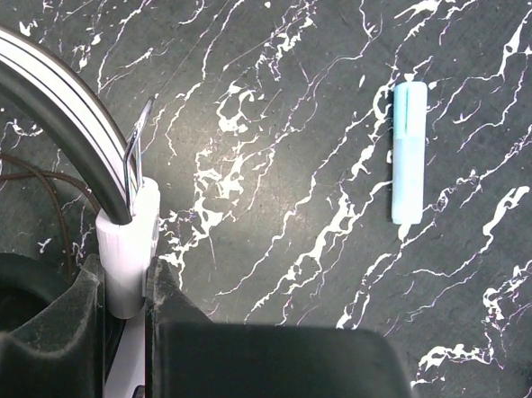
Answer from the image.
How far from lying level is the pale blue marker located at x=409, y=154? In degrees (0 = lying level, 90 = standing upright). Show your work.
Ends: upper x=412, y=81; lower x=406, y=224
Axis, lower to upper (right, down, forward): (-0.03, -0.99, -0.14)
Up: (0.25, 0.07, -0.97)
Result: 4°
